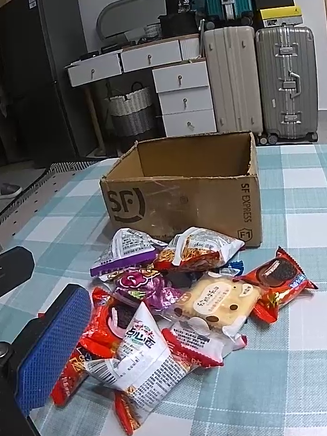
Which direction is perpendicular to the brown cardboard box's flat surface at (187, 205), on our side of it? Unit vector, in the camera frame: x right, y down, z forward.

(-0.30, 0.56, -0.78)

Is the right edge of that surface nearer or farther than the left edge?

Nearer

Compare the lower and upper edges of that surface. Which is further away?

The lower edge

